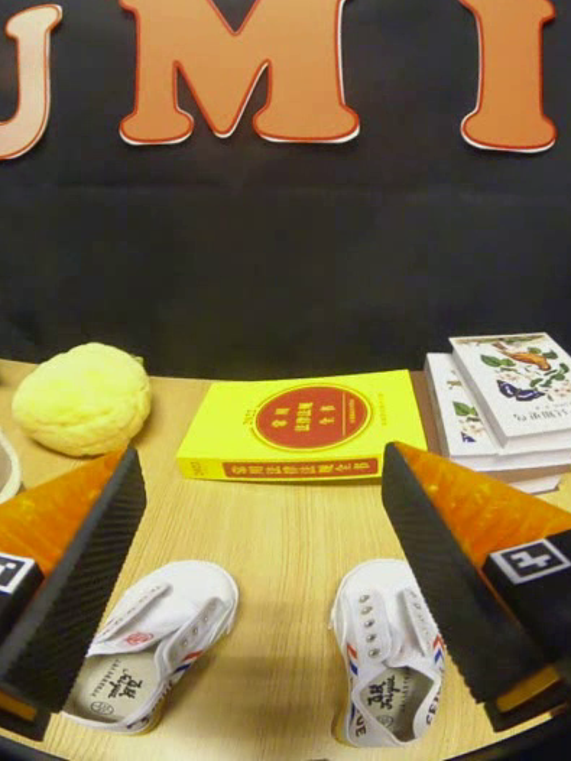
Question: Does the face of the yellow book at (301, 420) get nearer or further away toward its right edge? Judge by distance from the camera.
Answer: nearer

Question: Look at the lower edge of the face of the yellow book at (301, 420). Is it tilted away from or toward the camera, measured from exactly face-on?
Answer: toward

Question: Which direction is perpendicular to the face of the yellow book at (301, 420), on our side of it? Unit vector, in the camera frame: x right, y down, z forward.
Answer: x=-0.17, y=-0.79, z=-0.59

